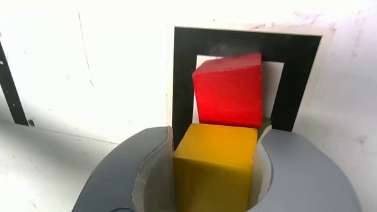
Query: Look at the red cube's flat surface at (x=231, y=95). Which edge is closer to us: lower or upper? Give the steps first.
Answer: Normal (right, down, forward): (-0.23, 0.33, -0.92)
Result: the upper edge
